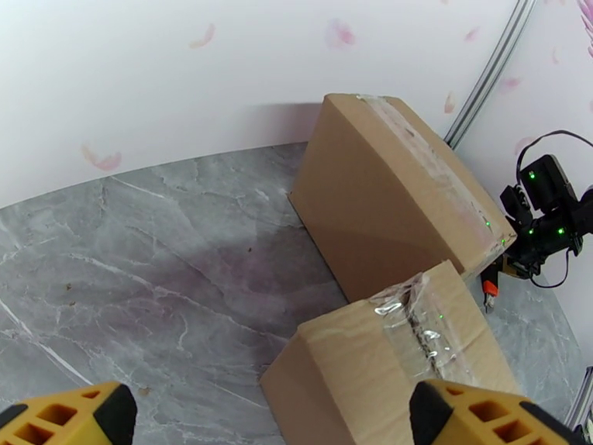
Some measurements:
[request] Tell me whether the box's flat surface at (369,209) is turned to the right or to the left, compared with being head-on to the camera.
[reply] Left.
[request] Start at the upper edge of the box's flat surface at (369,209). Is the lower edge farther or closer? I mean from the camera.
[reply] Farther.
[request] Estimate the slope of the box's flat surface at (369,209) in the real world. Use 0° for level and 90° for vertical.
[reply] 89°.
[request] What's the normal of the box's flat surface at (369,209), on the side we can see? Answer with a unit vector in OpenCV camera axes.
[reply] (-0.86, 0.18, -0.48)
